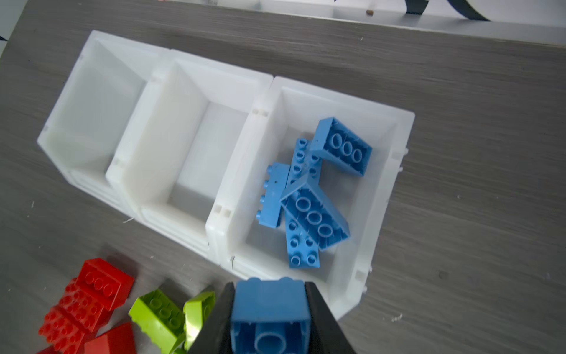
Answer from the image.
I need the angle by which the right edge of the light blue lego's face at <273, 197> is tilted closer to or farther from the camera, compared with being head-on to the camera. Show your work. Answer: Normal (right, down, forward): x=-0.08, y=-0.19, z=-0.98
Result: Closer by 7 degrees
